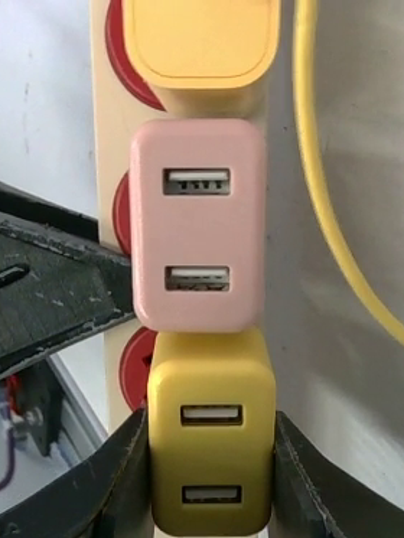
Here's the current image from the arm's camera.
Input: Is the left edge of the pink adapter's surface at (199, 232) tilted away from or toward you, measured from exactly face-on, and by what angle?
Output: away by 2 degrees
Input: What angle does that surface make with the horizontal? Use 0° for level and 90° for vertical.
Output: 54 degrees
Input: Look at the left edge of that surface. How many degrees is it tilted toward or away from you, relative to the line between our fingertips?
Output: 0 degrees
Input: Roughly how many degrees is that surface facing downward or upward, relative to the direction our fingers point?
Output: up by 34 degrees
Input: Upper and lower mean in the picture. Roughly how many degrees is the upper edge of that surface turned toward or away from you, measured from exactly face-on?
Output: toward by 4 degrees
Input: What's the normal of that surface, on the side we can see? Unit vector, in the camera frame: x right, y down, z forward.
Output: x=-0.03, y=0.14, z=-0.99
